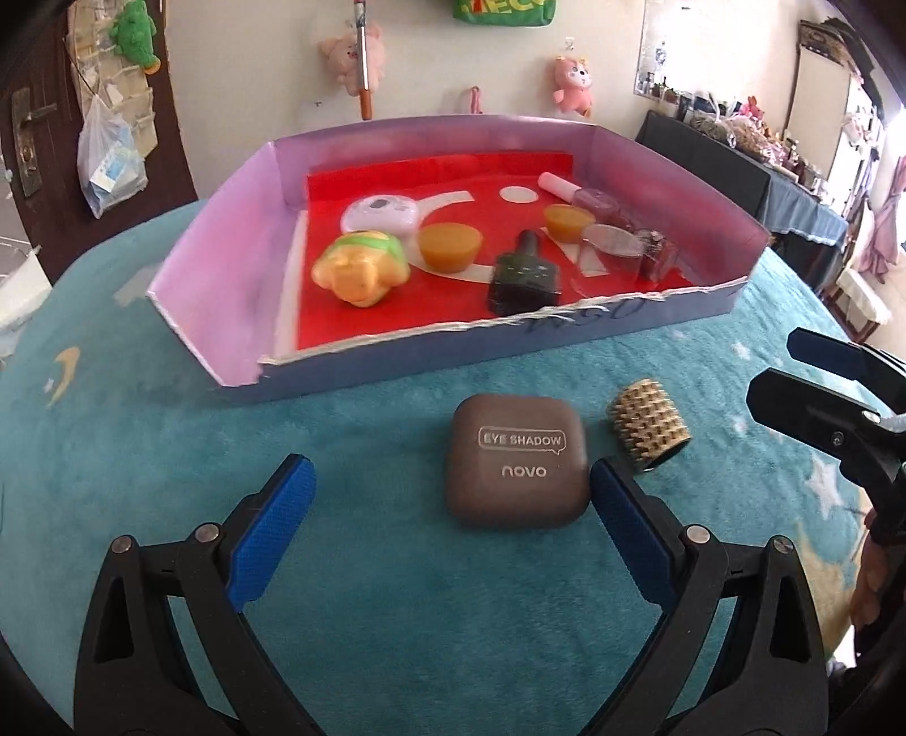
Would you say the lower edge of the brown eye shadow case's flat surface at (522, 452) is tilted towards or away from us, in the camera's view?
towards
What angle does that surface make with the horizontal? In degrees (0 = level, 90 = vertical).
1°
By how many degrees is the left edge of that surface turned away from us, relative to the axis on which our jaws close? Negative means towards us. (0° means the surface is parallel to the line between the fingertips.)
1
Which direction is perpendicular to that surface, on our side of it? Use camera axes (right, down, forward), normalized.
[0.01, -0.61, -0.79]
